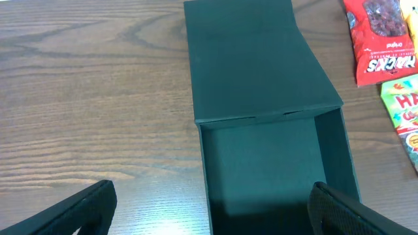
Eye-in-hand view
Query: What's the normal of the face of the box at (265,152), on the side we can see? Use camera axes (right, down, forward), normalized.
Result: [-0.01, -0.15, -0.99]
